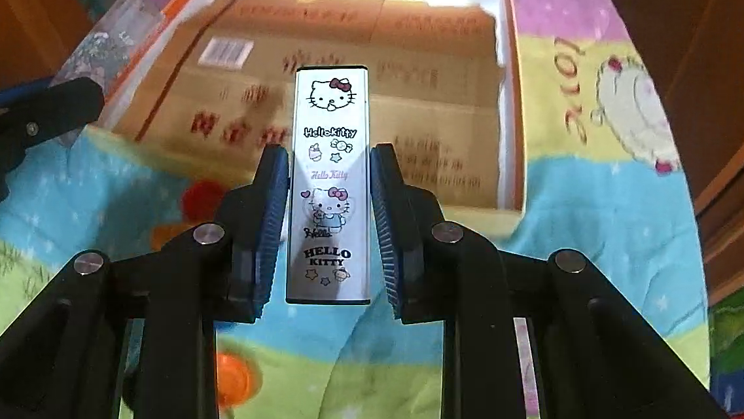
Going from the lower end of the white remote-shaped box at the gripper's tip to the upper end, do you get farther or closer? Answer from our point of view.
farther

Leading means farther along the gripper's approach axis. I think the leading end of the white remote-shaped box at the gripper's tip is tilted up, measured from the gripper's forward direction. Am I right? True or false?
true

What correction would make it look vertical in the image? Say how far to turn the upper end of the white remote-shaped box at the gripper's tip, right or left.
turn it left by 1 deg

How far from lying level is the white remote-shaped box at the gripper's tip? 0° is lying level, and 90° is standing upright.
13 deg

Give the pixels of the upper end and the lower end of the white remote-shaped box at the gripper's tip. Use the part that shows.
(332, 66) and (329, 304)

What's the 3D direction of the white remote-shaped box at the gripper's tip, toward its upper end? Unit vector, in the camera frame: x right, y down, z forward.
x=-0.03, y=-0.97, z=0.23

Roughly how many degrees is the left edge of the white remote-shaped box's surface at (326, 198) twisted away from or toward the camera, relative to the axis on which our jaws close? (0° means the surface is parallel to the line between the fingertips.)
away from the camera by 7 deg

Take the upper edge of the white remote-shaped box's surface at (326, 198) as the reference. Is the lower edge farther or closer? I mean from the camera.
closer

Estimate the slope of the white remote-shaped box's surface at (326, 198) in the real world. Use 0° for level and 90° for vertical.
13 deg

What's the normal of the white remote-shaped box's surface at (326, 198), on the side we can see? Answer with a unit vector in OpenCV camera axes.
x=-0.03, y=-0.23, z=-0.97

